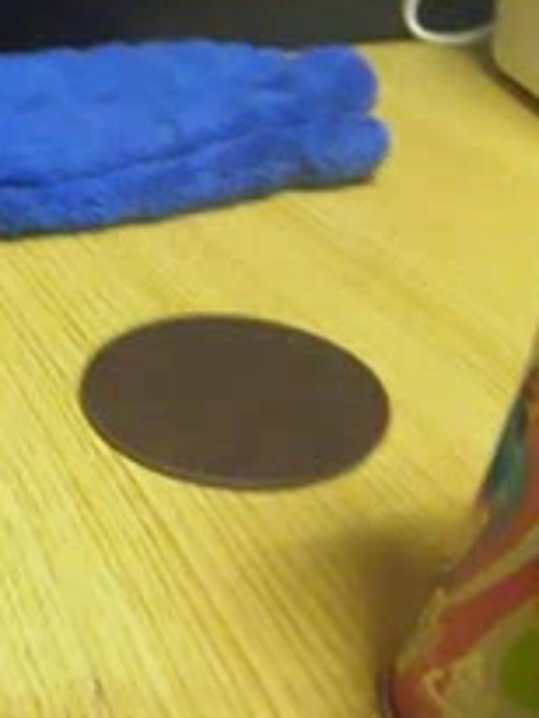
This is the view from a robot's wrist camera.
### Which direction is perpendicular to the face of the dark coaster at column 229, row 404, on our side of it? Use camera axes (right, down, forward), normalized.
[0.14, -0.85, -0.52]

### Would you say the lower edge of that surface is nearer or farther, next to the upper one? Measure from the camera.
Nearer.

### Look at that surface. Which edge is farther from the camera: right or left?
Right.

